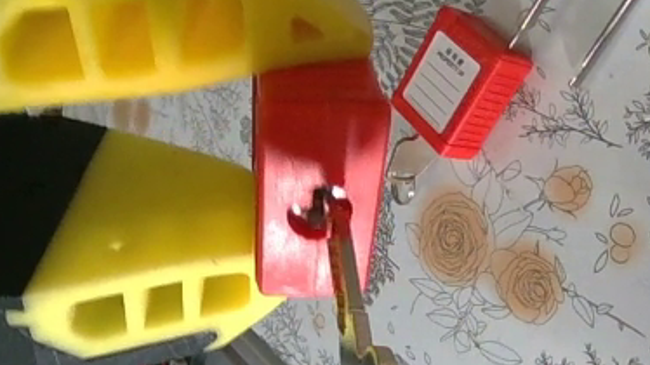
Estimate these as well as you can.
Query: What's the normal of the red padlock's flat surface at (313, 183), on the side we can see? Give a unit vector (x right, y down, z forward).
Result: (0.08, 0.54, -0.84)
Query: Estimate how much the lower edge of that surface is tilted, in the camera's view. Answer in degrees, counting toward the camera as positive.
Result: -33
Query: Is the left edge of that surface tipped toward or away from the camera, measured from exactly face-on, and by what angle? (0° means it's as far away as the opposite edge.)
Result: 4° toward
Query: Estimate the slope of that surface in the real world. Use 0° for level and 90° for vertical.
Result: 63°
